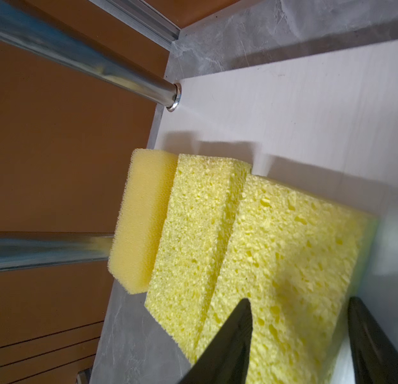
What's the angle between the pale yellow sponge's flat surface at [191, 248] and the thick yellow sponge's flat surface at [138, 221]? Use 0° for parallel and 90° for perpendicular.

2°

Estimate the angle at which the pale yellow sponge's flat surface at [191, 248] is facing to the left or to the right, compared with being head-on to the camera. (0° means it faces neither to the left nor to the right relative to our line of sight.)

61° left

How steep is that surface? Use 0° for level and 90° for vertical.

0°

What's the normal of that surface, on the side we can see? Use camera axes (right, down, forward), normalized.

x=-0.86, y=-0.14, z=-0.49

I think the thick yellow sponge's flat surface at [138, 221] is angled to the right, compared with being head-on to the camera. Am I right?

no

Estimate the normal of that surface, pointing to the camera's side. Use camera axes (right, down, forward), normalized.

x=-0.84, y=-0.13, z=-0.53

